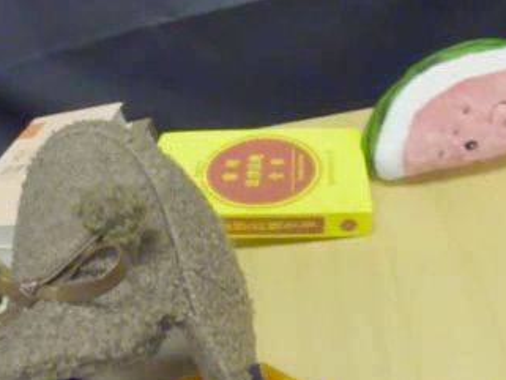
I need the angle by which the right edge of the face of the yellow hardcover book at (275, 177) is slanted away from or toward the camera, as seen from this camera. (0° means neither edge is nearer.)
4° toward

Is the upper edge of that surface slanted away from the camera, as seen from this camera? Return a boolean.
true

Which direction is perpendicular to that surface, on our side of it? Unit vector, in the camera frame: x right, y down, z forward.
x=-0.07, y=-0.74, z=-0.67

